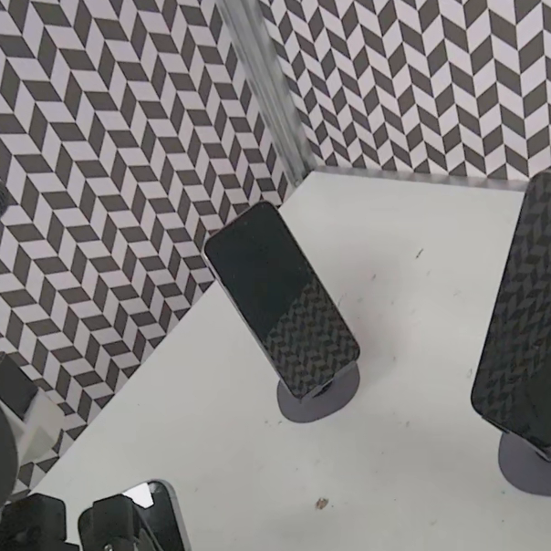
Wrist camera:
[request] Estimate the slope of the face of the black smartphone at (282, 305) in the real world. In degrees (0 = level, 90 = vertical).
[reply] 60°
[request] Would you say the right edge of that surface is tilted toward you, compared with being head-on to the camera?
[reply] no
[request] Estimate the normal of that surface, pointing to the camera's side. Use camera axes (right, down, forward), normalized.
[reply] x=0.24, y=-0.10, z=-0.97
